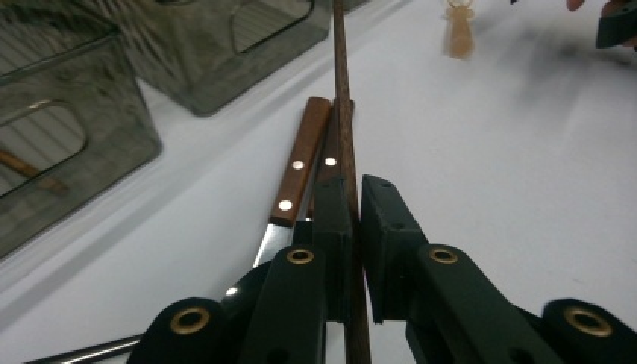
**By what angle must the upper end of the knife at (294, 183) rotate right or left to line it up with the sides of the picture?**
Turn it left by 18°.

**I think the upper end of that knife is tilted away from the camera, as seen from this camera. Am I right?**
Yes.

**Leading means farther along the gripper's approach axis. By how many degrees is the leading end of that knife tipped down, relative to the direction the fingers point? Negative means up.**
-40

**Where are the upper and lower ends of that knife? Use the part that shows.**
(322, 97) and (266, 270)

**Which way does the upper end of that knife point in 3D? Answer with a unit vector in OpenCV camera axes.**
(0.23, -0.82, 0.53)

